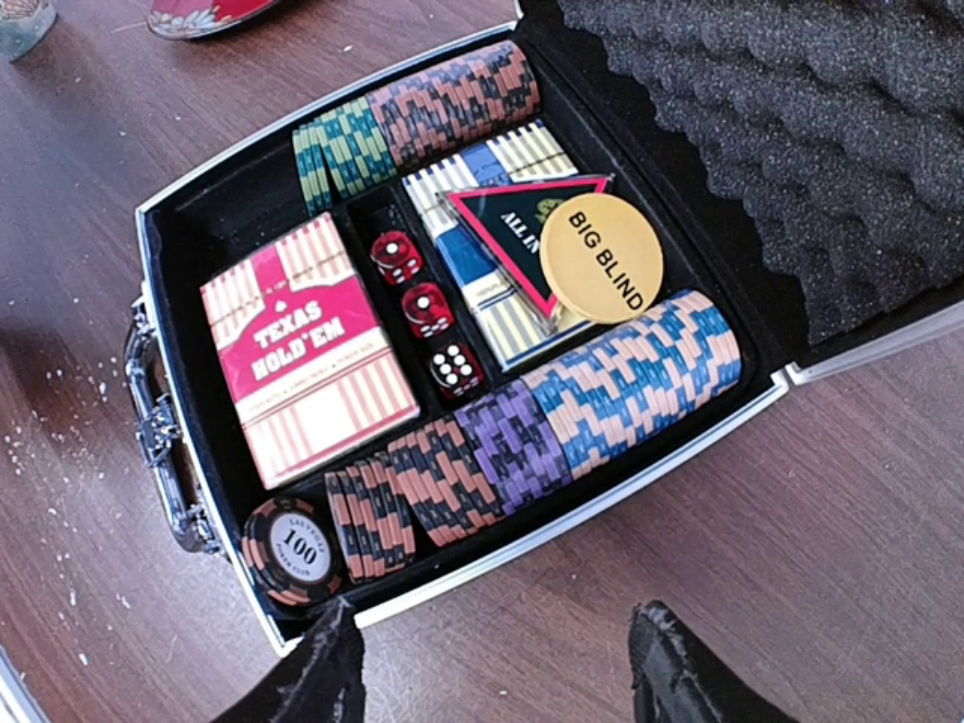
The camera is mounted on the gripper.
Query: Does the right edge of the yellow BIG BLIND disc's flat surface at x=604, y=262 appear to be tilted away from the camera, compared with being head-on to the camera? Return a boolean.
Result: true
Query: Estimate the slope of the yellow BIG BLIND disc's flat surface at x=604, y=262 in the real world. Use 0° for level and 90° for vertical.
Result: 19°
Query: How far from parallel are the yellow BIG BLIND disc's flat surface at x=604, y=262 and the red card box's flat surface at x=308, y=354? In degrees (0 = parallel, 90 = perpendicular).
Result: 19°
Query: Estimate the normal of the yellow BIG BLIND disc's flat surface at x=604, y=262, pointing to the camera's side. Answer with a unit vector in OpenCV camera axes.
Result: [0.22, -0.06, -0.97]
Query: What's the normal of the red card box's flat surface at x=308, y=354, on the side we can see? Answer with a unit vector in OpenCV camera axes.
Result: [-0.06, -0.24, -0.97]
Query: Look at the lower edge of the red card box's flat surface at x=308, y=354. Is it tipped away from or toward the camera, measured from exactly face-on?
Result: toward the camera
